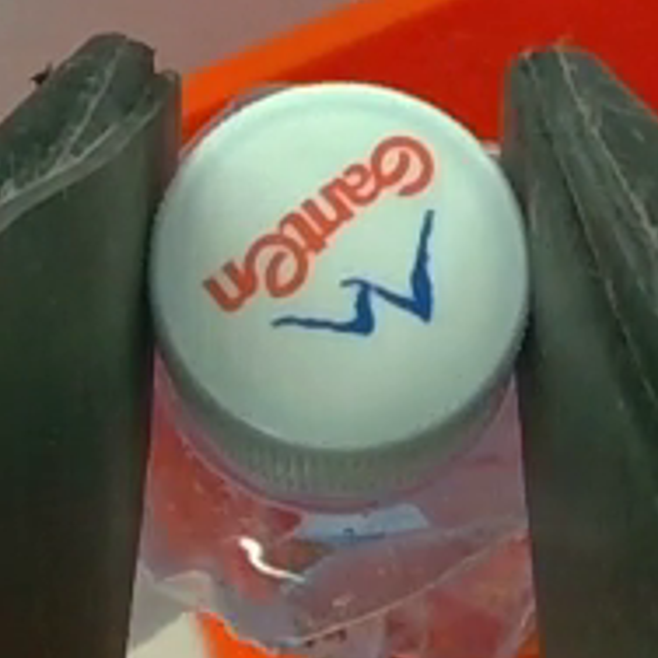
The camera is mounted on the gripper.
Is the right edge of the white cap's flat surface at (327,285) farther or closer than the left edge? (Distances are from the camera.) Closer.
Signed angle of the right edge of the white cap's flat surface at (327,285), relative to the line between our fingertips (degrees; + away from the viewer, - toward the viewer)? -7
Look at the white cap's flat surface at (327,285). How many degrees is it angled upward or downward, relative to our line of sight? 13° up.
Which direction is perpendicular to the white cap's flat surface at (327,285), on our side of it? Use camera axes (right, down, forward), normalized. (-0.14, -0.20, -0.97)
